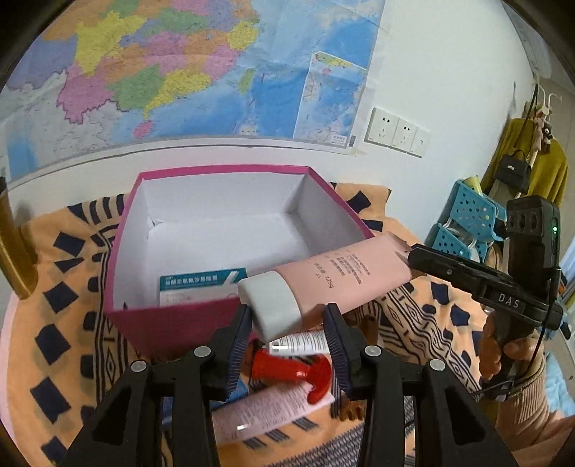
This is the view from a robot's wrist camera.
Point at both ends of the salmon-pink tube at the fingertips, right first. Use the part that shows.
410,249 and 246,316

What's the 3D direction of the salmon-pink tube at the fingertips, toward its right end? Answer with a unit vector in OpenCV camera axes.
x=0.85, y=-0.19, z=0.49

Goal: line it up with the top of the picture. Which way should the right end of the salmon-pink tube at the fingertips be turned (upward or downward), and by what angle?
turn it 22 deg downward

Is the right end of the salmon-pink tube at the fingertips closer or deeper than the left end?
deeper

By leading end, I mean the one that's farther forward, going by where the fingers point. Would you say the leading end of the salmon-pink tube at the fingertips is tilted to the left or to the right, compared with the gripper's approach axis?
to the right

